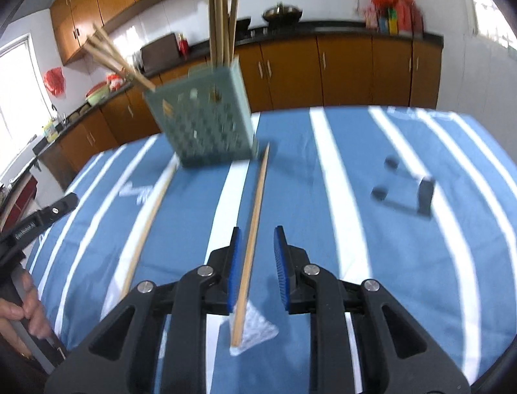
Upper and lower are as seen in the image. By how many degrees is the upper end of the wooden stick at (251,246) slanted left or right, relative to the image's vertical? 9° right.
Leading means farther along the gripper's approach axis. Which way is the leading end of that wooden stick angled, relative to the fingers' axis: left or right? Right.
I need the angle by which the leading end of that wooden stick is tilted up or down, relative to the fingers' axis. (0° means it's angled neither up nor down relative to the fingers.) 31° up.
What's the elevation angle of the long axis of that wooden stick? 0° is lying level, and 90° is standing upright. 1°.
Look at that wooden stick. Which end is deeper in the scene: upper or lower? Upper.
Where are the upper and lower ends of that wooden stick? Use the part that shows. (267,143) and (234,346)
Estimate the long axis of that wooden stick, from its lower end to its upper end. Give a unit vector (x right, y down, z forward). (0.12, -0.76, 0.64)
